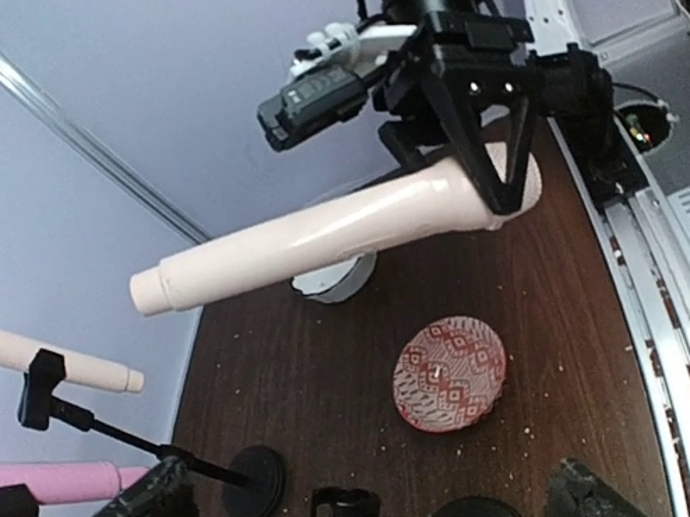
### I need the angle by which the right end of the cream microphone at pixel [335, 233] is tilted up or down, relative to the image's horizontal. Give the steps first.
Ends: right [539, 172]; left [132, 297]
Result: 17° up.

